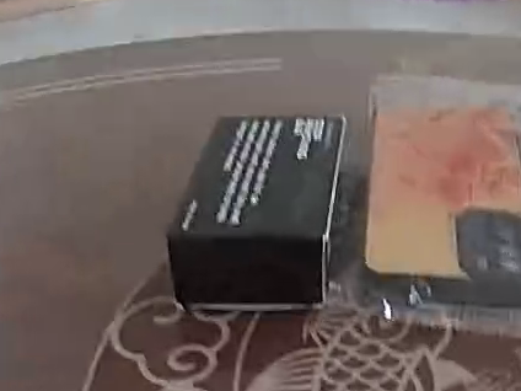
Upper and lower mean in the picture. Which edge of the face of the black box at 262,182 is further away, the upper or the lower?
upper
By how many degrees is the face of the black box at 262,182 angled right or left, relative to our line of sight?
left by 6 degrees
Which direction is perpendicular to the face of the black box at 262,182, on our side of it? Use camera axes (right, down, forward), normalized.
x=-0.05, y=-0.85, z=-0.52
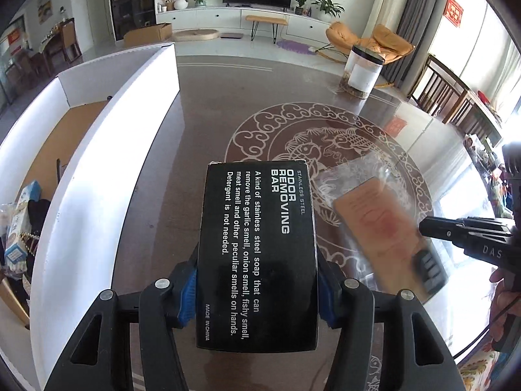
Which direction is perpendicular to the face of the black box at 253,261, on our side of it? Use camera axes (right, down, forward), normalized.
x=-0.01, y=-0.42, z=-0.91
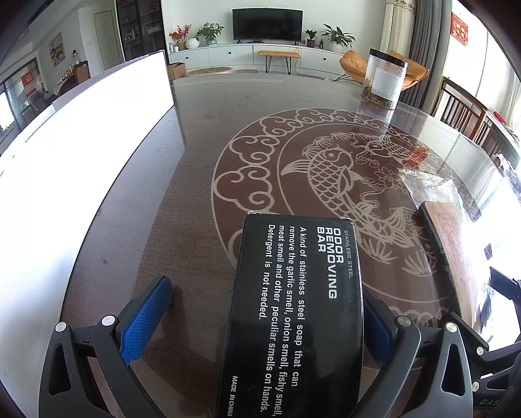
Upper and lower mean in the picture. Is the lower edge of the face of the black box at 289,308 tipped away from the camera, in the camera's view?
no
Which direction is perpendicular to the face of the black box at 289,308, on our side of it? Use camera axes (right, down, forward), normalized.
x=0.01, y=-0.63, z=-0.77
